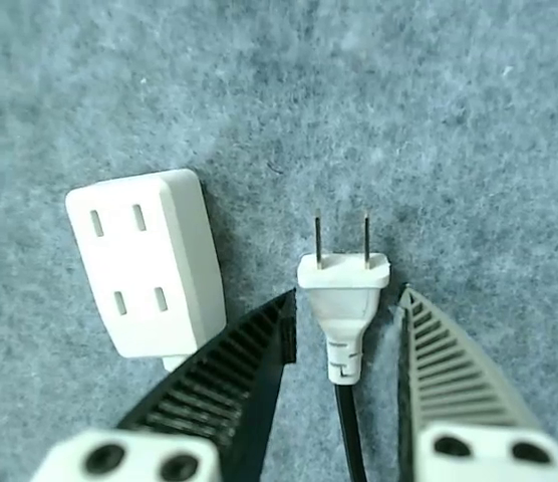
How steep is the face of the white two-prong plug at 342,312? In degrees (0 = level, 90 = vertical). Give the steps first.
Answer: Normal (right, down, forward): (-0.19, 0.41, -0.89)
Up: (-0.21, 0.26, -0.94)
Result: 9 degrees.
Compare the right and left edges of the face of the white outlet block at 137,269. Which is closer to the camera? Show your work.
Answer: Normal (right, down, forward): (-0.24, 0.25, -0.94)
Result: The right edge.
